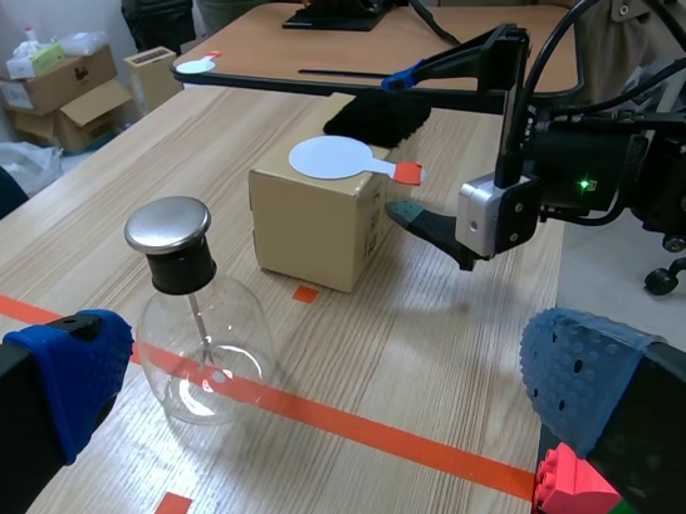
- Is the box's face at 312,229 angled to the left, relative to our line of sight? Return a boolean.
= True
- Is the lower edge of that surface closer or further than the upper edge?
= Further.
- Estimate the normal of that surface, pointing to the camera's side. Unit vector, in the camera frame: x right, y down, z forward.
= (-0.38, 0.55, -0.74)
